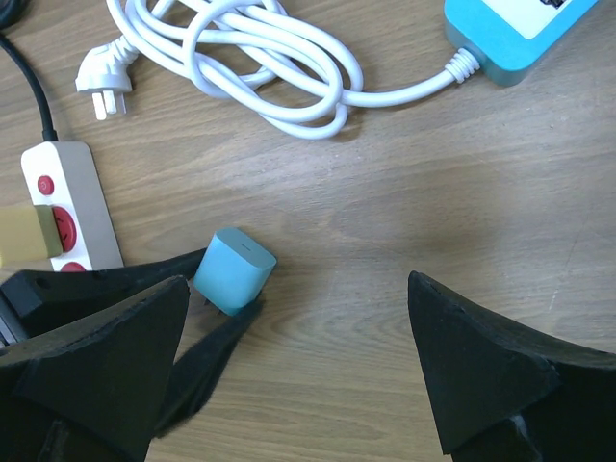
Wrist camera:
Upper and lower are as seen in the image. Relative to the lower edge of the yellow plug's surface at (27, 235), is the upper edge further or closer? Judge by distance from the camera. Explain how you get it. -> Normal (right, down, forward): [0.88, -0.16, -0.44]
Result: Further.
